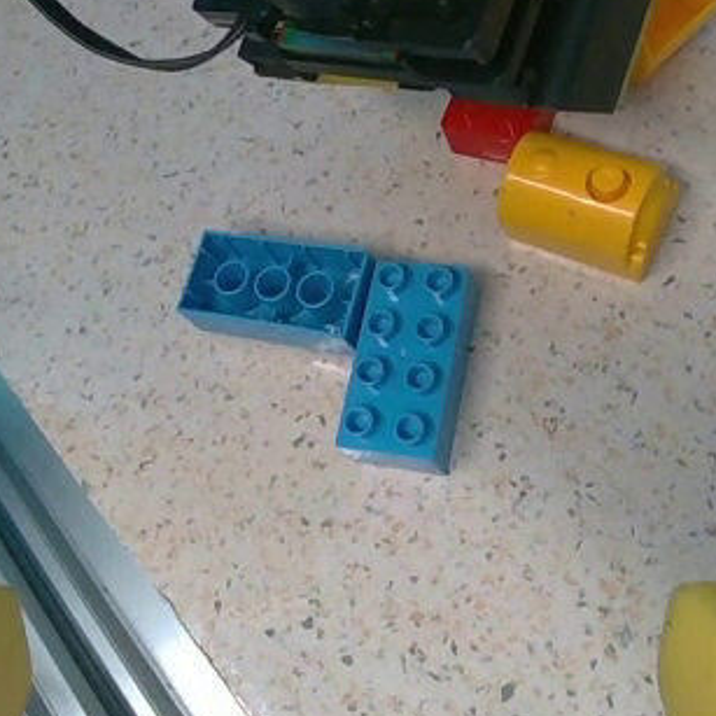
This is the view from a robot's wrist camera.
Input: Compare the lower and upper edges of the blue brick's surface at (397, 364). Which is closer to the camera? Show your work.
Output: Normal (right, down, forward): [-0.28, -0.33, -0.90]
Result: lower
